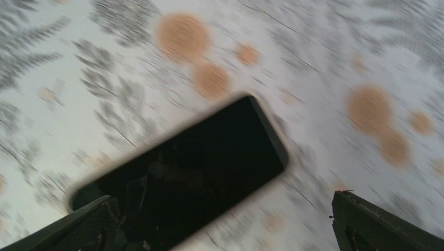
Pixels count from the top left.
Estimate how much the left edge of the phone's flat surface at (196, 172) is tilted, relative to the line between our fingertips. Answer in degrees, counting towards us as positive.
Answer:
12
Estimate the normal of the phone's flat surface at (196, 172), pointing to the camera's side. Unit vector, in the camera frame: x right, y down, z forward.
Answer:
[0.17, -0.13, -0.98]
